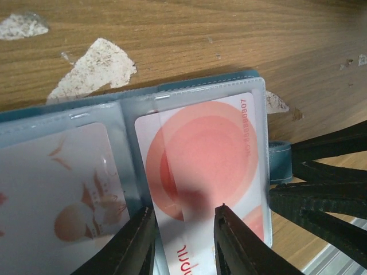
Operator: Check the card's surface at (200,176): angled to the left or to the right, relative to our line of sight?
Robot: to the right
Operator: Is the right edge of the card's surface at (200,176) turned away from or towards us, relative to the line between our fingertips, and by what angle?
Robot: away from us by 27 deg
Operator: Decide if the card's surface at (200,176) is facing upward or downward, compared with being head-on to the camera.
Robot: downward
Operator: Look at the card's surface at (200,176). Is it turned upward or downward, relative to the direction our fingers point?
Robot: upward
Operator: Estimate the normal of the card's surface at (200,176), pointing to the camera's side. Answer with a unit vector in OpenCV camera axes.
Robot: [0.45, 0.15, -0.88]
